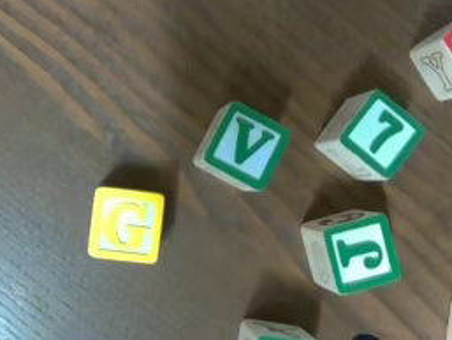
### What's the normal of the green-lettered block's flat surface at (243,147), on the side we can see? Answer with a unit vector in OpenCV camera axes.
(0.21, -0.03, -0.98)

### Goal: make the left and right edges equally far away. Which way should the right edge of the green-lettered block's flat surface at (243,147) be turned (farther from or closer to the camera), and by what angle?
turn it closer to the camera by 14°

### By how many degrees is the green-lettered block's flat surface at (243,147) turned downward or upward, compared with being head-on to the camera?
up by 4°

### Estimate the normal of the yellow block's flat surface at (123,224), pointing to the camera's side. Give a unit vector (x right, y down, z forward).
(0.23, -0.01, -0.97)

